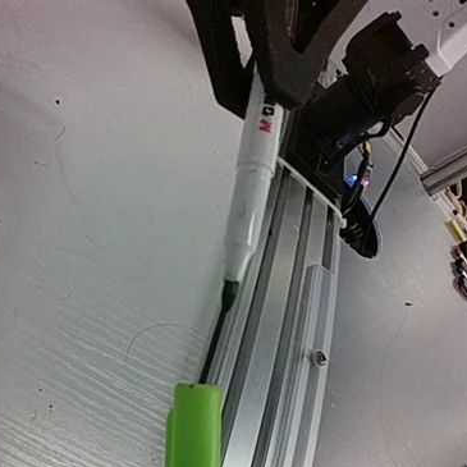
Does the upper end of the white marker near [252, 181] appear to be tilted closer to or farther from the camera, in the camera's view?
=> farther
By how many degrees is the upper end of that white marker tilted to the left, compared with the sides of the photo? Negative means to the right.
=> -10
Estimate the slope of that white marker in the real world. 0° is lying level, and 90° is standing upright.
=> 23 deg
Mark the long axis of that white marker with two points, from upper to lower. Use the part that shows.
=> [270, 72] and [233, 289]
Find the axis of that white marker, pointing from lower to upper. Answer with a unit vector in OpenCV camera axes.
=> (0.18, -0.96, 0.23)
